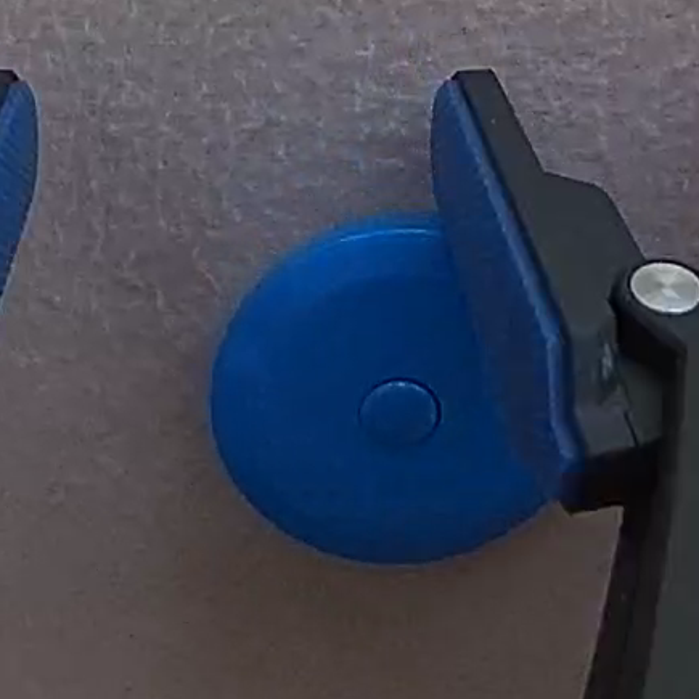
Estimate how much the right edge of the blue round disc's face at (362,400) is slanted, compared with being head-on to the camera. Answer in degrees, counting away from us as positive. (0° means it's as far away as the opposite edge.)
-7

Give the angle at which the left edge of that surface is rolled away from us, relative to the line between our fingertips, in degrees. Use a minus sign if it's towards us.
15

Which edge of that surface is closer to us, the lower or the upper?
The upper edge

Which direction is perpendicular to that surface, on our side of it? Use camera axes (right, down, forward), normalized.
(-0.14, 0.24, -0.96)

